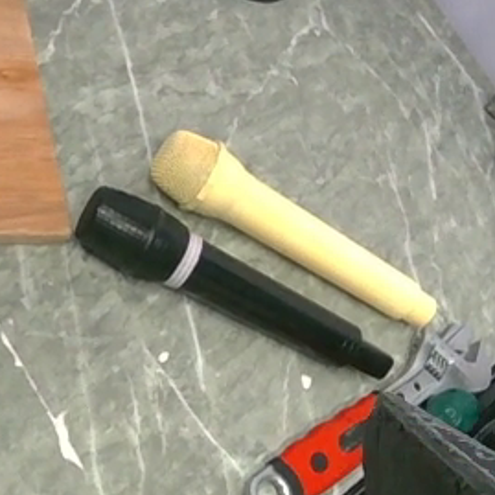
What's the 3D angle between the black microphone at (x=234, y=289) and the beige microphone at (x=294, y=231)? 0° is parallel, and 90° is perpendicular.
2°.

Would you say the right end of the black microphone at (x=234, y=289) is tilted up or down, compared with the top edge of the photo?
Down.

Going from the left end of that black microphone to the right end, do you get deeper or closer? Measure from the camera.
Deeper.

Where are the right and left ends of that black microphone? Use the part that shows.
(x=389, y=372) and (x=83, y=209)

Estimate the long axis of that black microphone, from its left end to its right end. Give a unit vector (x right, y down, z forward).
[0.79, 0.45, 0.42]

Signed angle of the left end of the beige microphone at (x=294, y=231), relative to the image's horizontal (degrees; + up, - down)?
32

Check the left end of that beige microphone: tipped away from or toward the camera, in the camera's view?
Toward.

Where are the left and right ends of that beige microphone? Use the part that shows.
(x=160, y=147) and (x=431, y=319)

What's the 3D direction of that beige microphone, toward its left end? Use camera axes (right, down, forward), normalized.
[-0.78, -0.48, -0.41]

